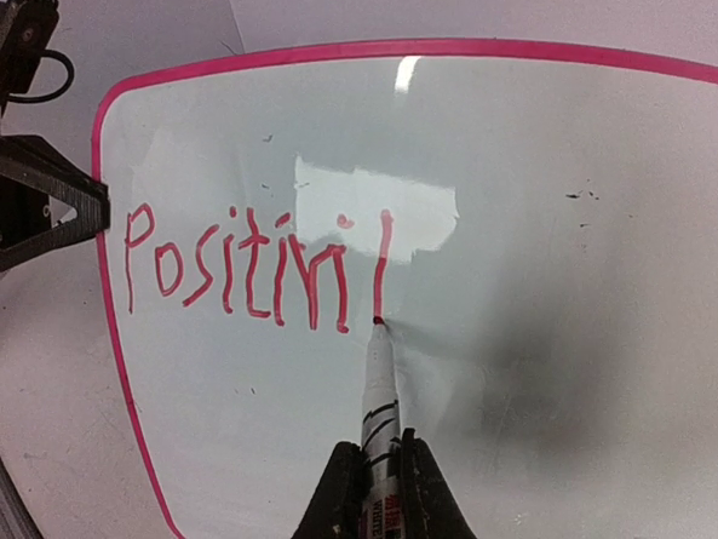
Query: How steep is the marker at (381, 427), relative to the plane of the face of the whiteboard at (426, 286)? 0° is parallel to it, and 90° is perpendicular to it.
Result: 74 degrees
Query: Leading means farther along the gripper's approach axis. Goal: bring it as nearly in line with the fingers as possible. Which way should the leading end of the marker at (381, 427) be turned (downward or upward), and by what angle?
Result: turn it up by 9 degrees
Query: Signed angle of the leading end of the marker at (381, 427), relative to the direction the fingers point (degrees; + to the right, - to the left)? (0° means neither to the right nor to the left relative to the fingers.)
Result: 0
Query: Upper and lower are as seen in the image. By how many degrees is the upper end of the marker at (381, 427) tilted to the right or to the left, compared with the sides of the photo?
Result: left by 1 degree
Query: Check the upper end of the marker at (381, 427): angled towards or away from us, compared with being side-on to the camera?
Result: away
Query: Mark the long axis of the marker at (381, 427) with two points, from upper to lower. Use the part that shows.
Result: (379, 316) and (383, 538)
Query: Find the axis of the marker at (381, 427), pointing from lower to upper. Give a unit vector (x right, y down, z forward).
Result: x=0.04, y=-0.34, z=0.94
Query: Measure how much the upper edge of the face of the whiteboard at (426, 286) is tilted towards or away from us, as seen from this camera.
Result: towards by 16 degrees
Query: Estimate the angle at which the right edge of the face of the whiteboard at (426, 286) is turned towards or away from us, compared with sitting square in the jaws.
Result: towards by 15 degrees
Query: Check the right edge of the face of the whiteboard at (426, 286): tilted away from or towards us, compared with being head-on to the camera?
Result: towards
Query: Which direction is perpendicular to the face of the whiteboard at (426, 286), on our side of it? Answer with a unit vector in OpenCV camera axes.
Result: x=-0.30, y=0.24, z=-0.92
